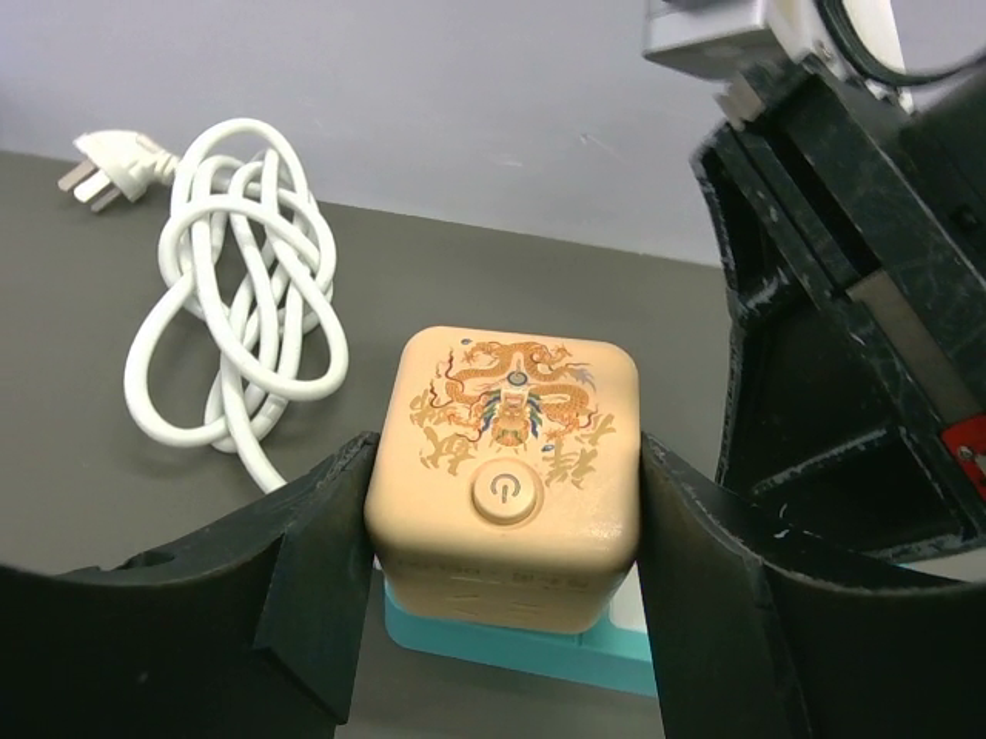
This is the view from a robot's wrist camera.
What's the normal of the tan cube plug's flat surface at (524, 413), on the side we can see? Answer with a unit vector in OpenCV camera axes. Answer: (0.03, -0.58, -0.82)
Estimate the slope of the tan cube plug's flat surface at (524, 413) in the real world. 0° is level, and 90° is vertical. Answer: 7 degrees
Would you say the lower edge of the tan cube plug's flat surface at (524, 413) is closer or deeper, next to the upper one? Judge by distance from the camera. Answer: closer
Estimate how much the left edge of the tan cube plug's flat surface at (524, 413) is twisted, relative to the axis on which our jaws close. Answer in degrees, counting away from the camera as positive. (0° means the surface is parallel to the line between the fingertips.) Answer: -3
